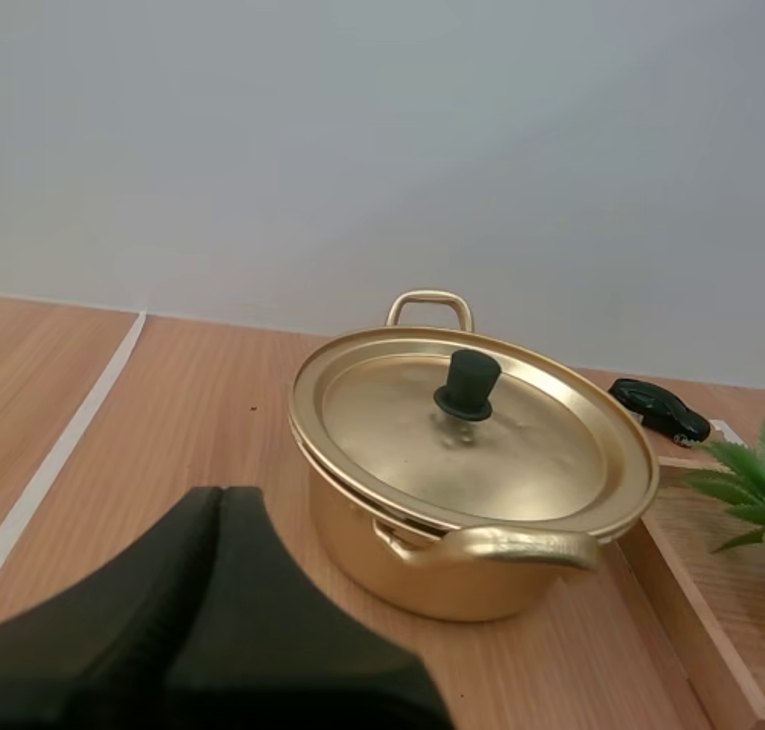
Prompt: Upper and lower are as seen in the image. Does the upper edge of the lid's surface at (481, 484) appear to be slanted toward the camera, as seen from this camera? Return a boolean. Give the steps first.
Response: Normal (right, down, forward): x=0.18, y=-0.87, z=-0.46
Result: False

